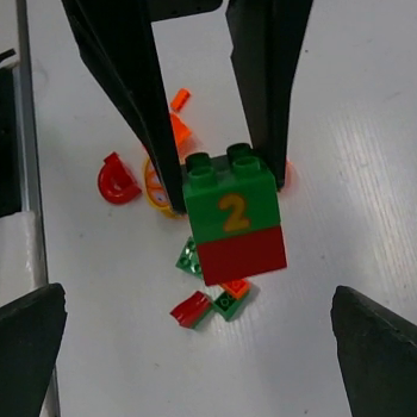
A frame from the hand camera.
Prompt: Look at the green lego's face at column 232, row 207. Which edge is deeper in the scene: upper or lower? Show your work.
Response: Normal (right, down, forward): [0.12, 0.41, -0.90]
Result: lower

